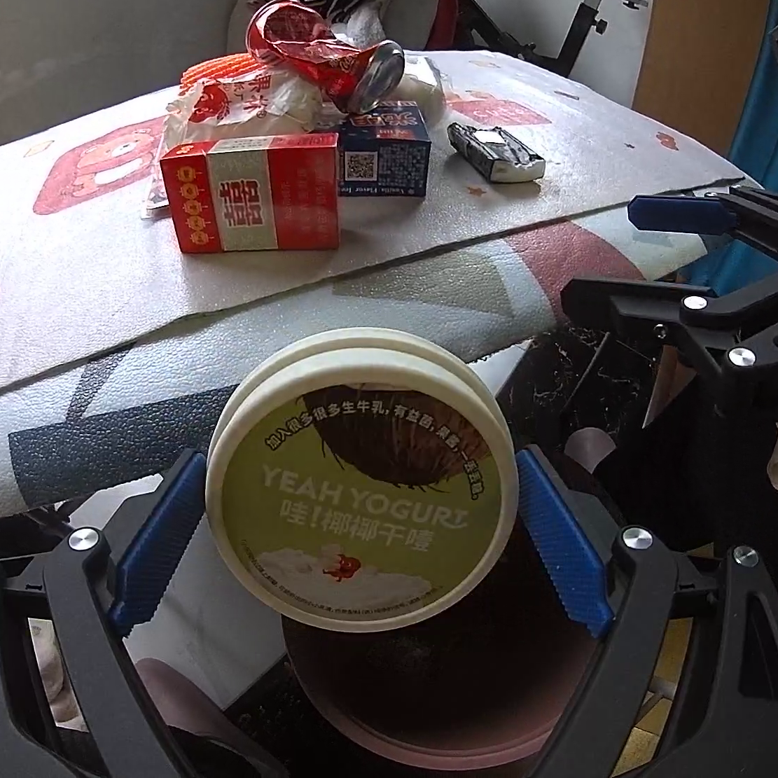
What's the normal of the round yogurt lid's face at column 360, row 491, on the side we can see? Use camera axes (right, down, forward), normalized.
(0.11, 0.23, -0.97)

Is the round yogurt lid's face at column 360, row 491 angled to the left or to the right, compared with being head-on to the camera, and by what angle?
to the right by 3°

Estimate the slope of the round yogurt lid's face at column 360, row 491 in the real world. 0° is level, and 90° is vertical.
48°

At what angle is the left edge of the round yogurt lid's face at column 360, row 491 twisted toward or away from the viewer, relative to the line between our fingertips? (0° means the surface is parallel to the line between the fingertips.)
toward the viewer by 1°

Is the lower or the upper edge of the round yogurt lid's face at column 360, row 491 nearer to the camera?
the upper edge

